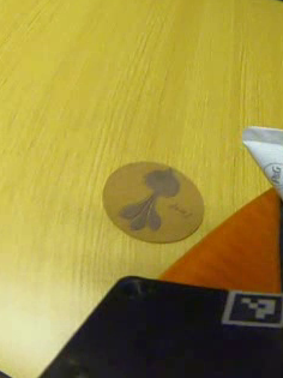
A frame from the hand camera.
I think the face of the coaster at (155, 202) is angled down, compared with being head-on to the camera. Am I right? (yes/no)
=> No
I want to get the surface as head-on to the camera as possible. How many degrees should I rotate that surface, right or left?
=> Turn it left by 7°
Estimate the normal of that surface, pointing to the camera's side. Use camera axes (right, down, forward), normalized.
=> x=0.10, y=-0.42, z=-0.90
